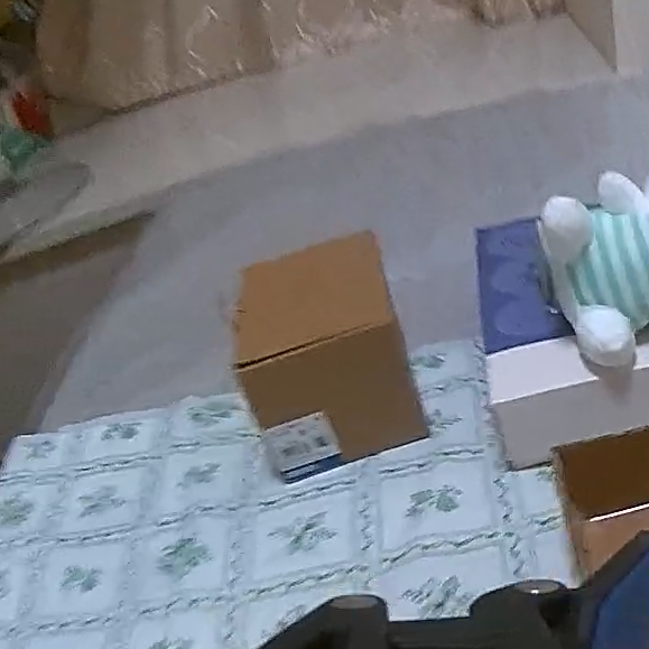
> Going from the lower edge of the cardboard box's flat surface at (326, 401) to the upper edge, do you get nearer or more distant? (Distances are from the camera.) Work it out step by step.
Normal (right, down, forward): (0.03, 0.44, -0.90)
Result: nearer
